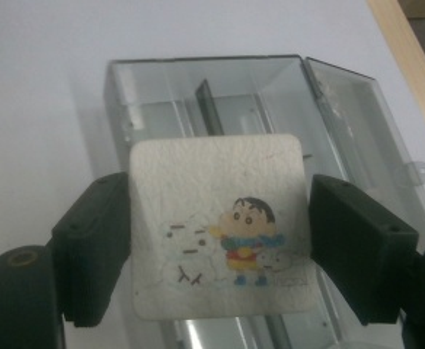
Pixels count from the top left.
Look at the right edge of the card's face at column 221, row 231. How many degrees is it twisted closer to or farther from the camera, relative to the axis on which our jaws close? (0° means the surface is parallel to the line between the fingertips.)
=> 3 degrees farther from the camera
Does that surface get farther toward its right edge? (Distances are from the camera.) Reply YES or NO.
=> YES
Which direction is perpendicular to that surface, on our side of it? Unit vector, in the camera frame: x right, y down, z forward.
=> [0.12, -0.14, -0.98]
